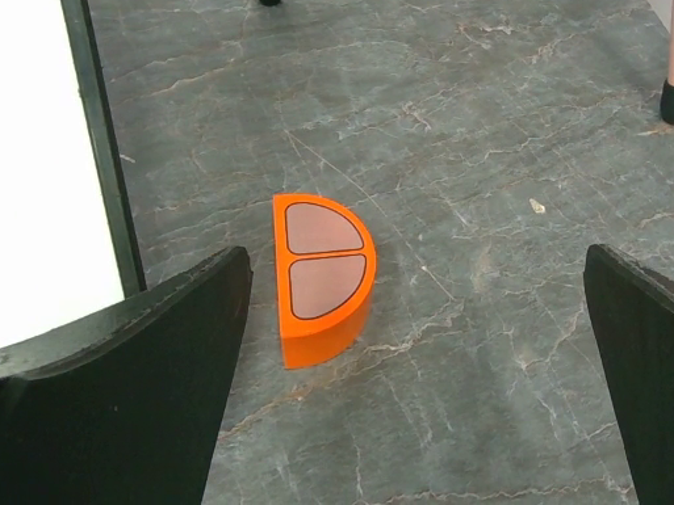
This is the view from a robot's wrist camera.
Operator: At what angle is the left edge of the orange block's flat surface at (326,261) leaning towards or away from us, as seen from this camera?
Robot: 1° towards.
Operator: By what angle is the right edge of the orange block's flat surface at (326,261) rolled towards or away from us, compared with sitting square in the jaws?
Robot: 9° away.
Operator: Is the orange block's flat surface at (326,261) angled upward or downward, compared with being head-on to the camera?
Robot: Up.
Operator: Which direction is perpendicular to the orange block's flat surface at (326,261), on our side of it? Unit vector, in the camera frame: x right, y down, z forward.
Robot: (0.02, -0.51, -0.86)
